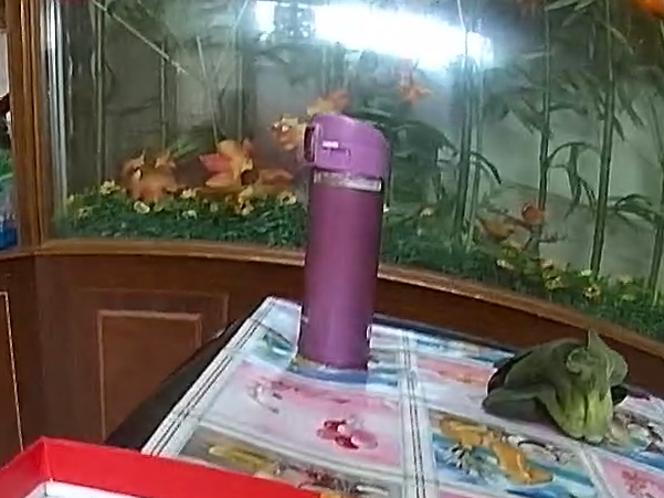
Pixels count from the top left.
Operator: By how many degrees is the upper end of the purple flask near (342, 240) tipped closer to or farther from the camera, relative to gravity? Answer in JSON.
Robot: {"direction": "closer", "degrees": 2}
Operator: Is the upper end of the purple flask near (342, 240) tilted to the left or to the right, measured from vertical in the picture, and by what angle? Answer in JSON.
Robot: {"direction": "right", "degrees": 4}
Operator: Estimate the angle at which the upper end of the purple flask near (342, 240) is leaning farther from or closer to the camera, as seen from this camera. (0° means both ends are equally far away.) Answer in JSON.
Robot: {"direction": "closer", "degrees": 6}
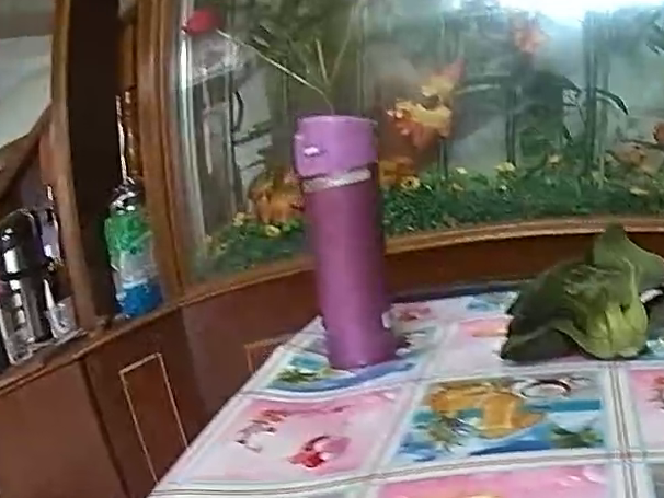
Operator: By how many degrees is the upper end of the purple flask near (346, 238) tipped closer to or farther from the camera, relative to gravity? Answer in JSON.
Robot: {"direction": "closer", "degrees": 1}
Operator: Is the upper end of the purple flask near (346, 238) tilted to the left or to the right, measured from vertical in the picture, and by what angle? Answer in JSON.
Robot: {"direction": "left", "degrees": 5}
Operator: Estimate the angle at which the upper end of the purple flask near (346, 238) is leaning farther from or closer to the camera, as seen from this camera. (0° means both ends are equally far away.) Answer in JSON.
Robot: {"direction": "closer", "degrees": 7}
